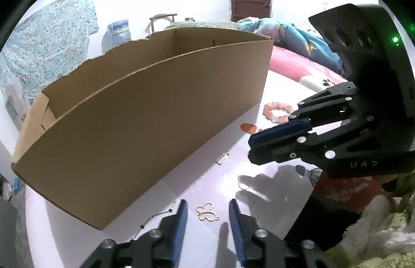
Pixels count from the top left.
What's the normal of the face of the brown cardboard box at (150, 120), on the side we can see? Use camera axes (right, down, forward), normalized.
[0.73, 0.50, -0.47]
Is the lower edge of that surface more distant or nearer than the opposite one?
more distant
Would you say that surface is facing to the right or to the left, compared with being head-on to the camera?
right
